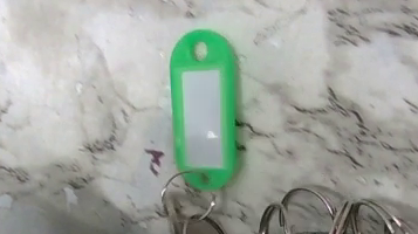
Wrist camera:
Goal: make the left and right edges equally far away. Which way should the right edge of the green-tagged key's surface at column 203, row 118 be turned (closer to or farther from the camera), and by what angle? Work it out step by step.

Normal (right, down, forward): (-0.47, 0.11, -0.88)
Result: turn it 29 degrees farther from the camera

